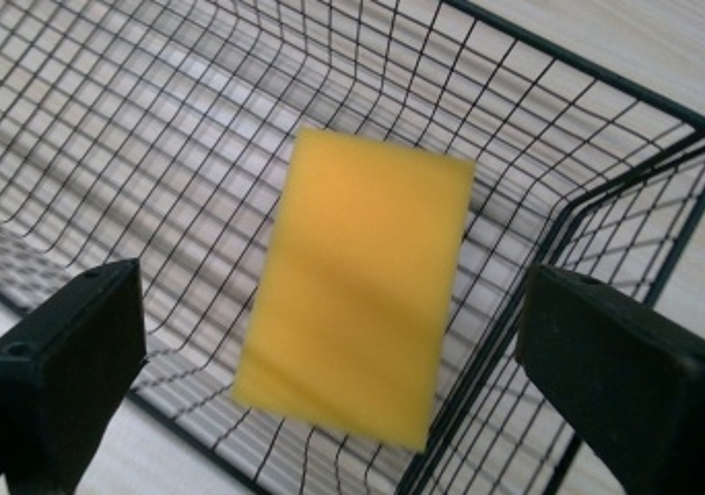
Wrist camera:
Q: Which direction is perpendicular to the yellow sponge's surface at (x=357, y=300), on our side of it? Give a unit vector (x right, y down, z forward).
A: x=0.06, y=-0.24, z=-0.97
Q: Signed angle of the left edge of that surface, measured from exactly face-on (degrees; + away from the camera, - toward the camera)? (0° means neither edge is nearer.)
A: -4
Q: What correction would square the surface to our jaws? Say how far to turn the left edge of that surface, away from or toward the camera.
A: turn it toward the camera by 5°
